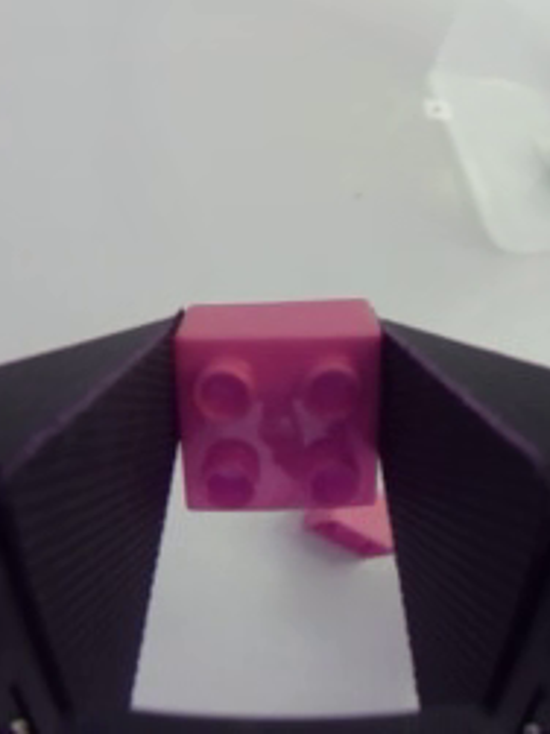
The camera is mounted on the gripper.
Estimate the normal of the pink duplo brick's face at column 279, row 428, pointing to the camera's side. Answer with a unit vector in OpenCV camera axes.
(0.00, 0.40, -0.92)
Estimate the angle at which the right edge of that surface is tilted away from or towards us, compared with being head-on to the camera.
0 deg
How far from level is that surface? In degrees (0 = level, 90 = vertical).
46 deg
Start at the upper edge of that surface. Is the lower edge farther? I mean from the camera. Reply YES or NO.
YES
